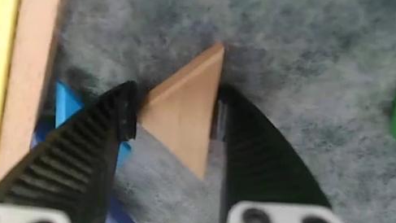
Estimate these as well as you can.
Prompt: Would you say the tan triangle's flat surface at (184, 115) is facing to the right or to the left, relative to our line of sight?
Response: left

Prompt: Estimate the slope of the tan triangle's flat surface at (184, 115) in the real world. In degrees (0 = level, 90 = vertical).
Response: 11°

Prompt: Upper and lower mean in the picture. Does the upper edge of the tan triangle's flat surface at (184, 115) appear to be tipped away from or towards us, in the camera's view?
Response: towards

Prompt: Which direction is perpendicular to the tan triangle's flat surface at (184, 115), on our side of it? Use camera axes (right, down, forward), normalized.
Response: [-0.11, 0.54, -0.84]

